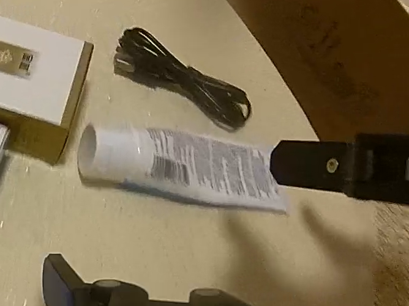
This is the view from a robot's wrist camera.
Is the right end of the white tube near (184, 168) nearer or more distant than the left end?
more distant
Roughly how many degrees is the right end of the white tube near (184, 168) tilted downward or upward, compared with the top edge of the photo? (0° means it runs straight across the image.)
11 deg down
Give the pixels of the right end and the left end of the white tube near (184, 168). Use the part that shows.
(289, 189) and (77, 148)
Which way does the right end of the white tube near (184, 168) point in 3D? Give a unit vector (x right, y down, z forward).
x=0.74, y=0.16, z=0.65
